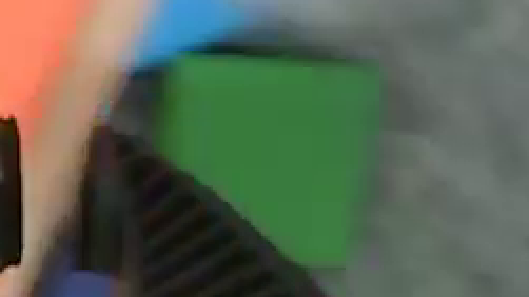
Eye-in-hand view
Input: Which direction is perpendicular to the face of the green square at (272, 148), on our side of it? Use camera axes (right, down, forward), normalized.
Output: (0.32, 0.21, -0.92)
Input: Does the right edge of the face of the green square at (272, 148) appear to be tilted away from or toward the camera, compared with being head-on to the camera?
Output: Away.
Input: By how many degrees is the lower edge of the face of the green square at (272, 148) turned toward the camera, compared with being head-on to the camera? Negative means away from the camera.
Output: -13
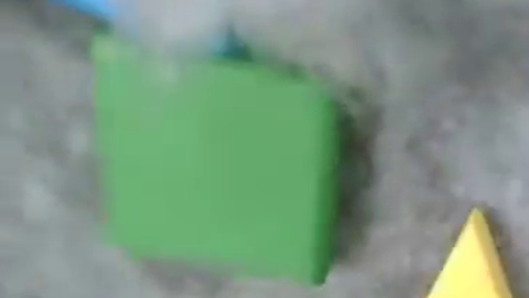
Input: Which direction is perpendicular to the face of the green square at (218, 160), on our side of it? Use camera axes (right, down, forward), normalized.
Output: (-0.30, 0.31, -0.90)
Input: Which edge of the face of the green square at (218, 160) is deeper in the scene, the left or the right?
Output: Left.
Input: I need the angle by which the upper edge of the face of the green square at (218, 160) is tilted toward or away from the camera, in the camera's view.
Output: 21° toward.
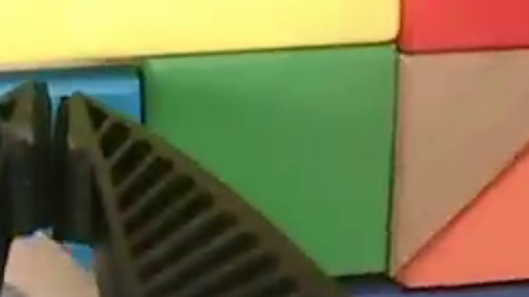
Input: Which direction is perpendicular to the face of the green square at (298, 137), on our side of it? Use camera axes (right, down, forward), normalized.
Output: (0.21, 0.37, -0.90)
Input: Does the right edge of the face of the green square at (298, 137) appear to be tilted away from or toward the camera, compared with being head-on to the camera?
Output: Away.
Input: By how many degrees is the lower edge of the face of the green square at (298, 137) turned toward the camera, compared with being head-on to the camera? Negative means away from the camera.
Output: -22
